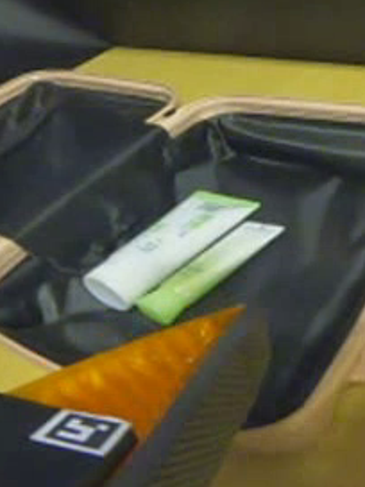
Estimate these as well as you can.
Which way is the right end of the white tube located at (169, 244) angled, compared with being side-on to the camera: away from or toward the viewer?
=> away
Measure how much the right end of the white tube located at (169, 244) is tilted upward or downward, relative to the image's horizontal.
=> 36 deg up
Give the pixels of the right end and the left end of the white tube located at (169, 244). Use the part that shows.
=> (246, 189) and (96, 298)
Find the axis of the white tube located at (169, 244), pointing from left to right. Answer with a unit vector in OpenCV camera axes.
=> (0.69, -0.56, 0.46)
